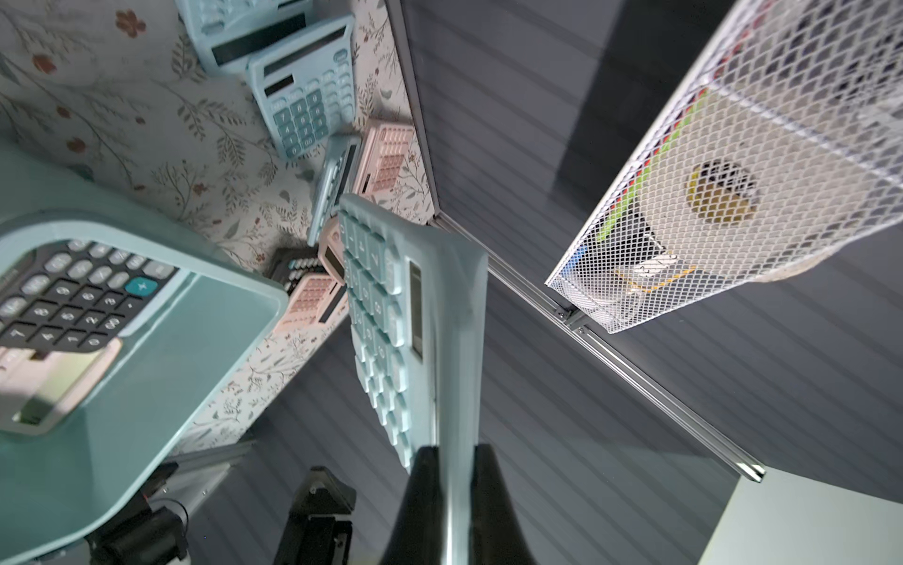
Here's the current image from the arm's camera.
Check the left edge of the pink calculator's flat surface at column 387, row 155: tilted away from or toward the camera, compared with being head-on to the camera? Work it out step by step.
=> Normal (right, down, forward): (0.82, 0.55, -0.13)
Result: toward
